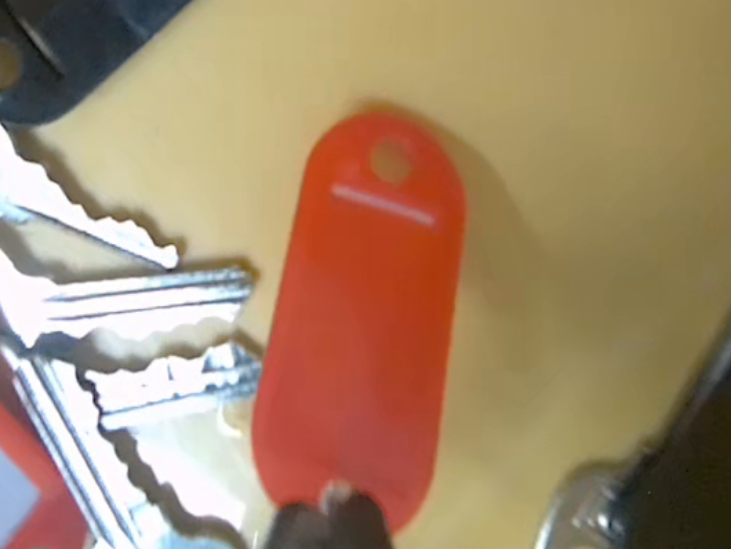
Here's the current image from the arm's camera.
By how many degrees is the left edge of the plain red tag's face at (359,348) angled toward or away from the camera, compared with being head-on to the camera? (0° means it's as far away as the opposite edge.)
5° toward the camera.
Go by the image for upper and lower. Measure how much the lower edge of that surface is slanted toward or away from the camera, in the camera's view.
7° away from the camera.
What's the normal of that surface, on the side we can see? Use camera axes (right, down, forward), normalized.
x=0.09, y=0.06, z=-0.99
